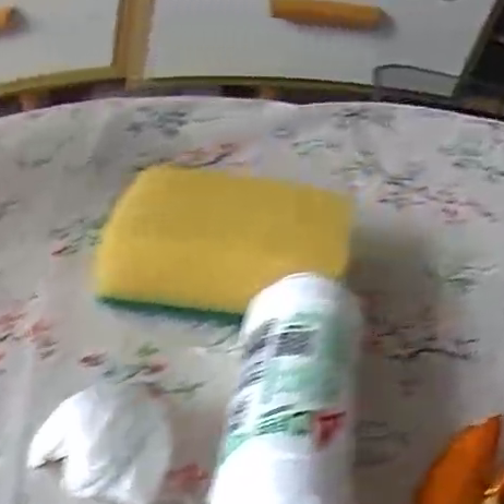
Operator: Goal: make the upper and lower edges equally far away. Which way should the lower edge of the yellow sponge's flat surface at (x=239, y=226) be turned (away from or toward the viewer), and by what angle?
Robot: Turn it away from the viewer by 55 deg
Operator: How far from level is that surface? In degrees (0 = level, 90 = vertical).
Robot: 3 deg
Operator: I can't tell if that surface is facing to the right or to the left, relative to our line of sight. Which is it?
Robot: Right
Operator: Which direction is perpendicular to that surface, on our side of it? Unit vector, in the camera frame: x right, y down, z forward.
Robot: [0.13, -0.79, -0.60]
